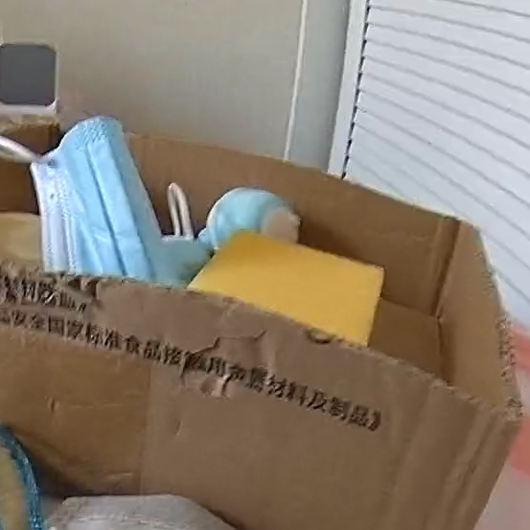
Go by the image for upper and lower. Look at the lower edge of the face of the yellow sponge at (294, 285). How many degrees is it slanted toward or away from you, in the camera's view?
Toward me by 65°.
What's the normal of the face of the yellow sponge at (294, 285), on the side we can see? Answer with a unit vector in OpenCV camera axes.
(0.14, -0.91, -0.40)
